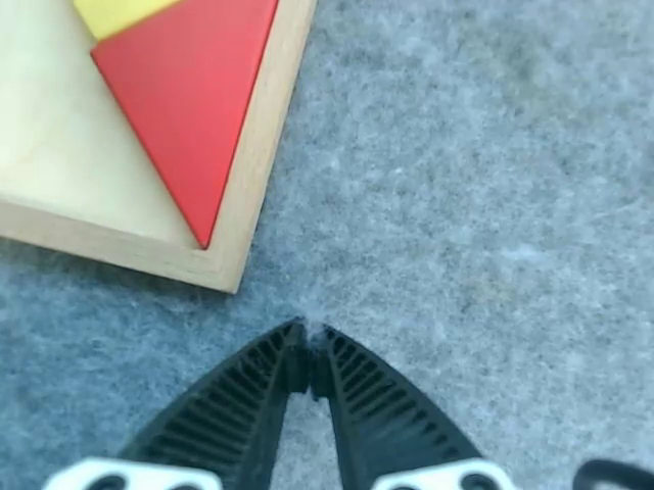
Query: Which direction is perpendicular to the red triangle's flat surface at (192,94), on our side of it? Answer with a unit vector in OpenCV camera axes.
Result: x=0.03, y=-0.12, z=-0.99
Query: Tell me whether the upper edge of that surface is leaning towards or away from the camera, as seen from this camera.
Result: Away from the camera.
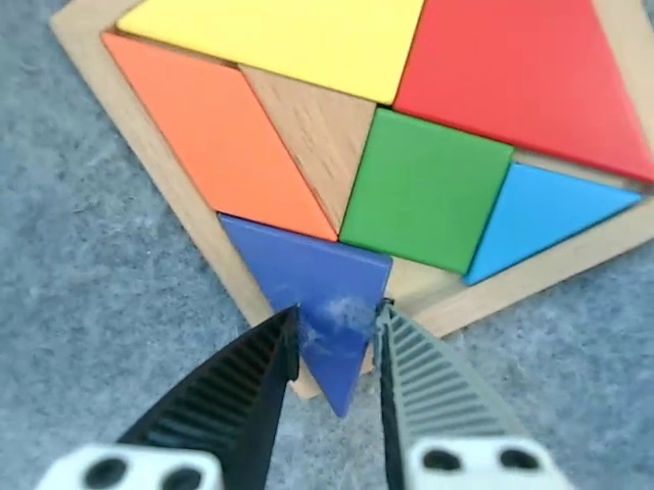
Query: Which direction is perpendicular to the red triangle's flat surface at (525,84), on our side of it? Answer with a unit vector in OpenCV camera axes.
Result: x=-0.04, y=0.28, z=-0.96
